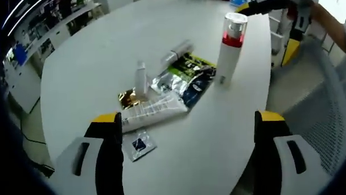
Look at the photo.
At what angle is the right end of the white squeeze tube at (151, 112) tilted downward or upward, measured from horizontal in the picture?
Up by 22°.
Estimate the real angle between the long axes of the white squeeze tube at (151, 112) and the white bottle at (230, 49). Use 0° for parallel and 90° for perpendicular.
89°.
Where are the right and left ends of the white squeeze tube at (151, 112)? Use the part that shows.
(182, 98) and (118, 124)
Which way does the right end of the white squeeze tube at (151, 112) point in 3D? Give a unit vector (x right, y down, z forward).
[0.89, -0.40, 0.21]
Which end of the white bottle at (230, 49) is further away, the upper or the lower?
Lower.
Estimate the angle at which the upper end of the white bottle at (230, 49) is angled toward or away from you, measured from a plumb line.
Away by 4°.
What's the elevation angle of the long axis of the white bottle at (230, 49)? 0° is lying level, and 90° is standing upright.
86°.
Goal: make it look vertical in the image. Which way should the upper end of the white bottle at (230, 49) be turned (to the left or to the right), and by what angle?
Turn it left by 13°.
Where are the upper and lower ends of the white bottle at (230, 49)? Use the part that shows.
(237, 13) and (220, 85)
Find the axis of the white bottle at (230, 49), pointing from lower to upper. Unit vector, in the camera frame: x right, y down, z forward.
[-0.08, -0.56, -0.82]
